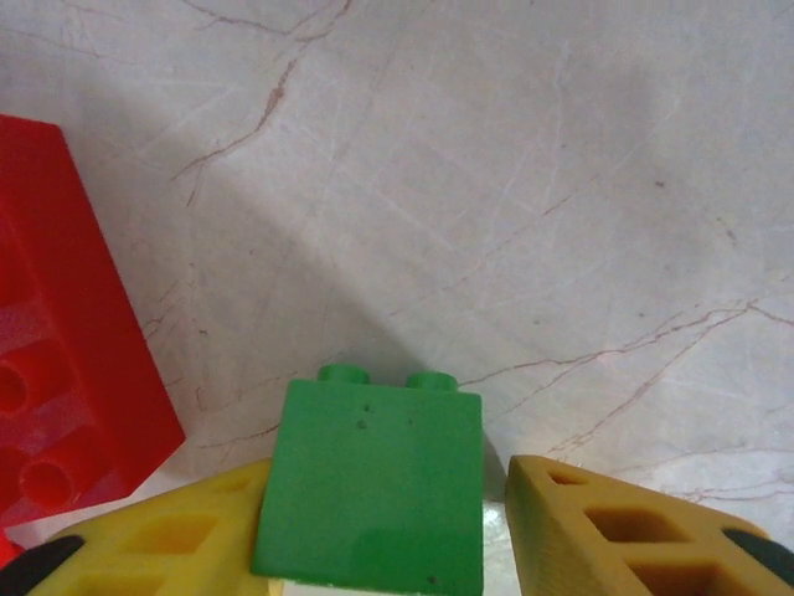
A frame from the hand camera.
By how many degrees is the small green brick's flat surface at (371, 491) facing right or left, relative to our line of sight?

3° left

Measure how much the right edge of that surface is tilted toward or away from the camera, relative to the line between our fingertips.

0°

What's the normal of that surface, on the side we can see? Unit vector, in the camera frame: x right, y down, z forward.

(-0.01, -0.41, -0.91)

